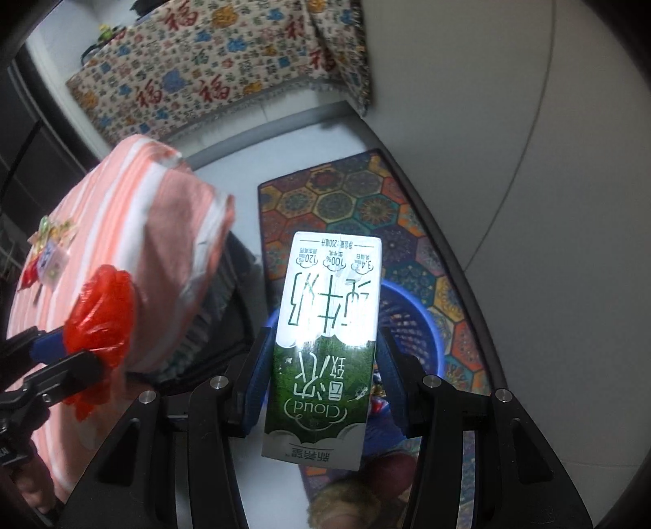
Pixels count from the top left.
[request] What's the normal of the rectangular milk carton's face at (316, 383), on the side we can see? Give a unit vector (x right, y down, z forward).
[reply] [-0.06, -0.32, -0.94]
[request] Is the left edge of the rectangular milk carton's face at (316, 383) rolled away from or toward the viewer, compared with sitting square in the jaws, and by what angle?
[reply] 4° away.
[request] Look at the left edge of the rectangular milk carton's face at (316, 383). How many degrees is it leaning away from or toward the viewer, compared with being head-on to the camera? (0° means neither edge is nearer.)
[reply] 5° away.
